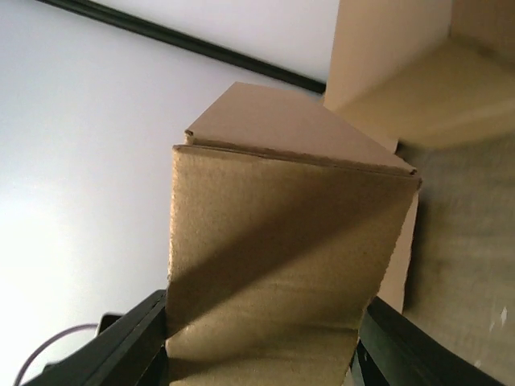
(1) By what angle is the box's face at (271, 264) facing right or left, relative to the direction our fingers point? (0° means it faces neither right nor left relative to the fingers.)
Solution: 2 degrees right.
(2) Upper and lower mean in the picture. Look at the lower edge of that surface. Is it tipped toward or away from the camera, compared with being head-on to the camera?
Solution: Away.
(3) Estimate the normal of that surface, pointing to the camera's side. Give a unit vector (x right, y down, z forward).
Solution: x=0.03, y=0.38, z=-0.92
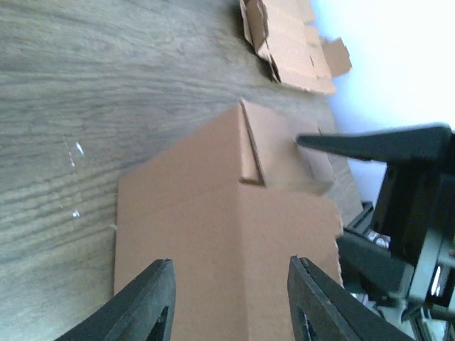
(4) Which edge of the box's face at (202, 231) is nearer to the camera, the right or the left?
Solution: Right.
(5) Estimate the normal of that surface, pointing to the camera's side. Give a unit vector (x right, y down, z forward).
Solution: x=-0.75, y=-0.19, z=-0.64
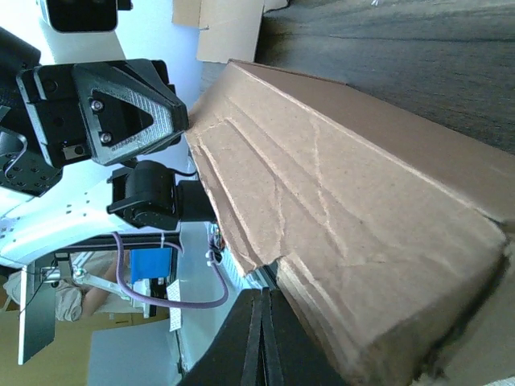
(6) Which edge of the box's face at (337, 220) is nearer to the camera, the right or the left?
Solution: Right.
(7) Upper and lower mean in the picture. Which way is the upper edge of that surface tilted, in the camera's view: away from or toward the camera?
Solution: Away.
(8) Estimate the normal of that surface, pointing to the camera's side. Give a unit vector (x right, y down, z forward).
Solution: x=-0.52, y=-0.54, z=-0.67
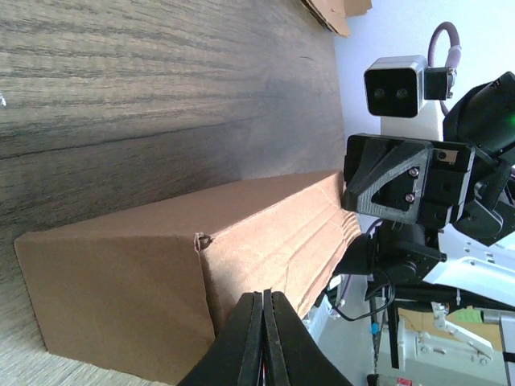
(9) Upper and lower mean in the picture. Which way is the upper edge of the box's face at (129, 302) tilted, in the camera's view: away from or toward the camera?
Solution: Toward.
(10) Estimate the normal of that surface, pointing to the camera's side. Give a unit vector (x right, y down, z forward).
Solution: x=-0.45, y=0.20, z=-0.87
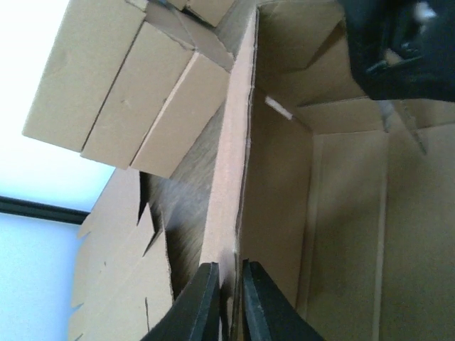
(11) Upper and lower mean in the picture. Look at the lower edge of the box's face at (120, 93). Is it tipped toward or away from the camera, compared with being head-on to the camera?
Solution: Away.
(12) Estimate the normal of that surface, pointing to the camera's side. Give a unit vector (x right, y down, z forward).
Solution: x=0.32, y=0.64, z=-0.70
